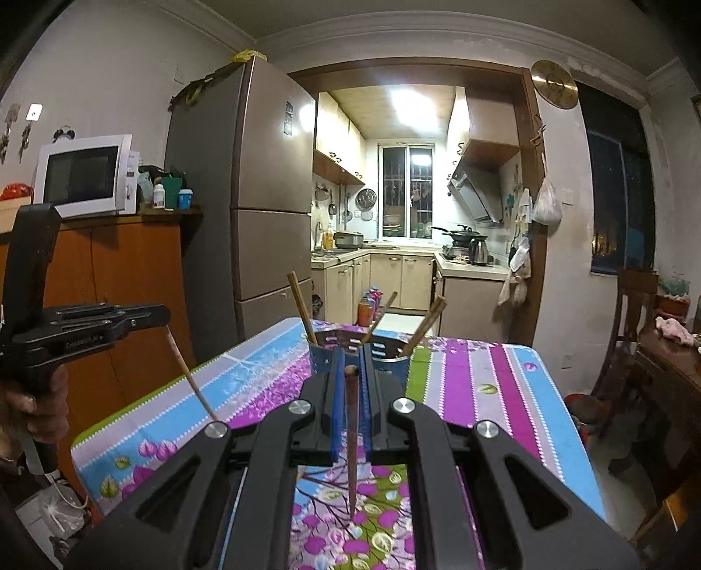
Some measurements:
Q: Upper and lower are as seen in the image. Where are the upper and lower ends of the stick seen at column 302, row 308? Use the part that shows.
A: column 290, row 272 and column 314, row 345
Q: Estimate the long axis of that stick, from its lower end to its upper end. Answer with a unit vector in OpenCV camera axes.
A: x=-0.27, y=-0.95, z=-0.17
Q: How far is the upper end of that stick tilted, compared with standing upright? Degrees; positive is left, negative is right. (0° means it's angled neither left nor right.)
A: 16
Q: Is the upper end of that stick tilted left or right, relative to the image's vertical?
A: left
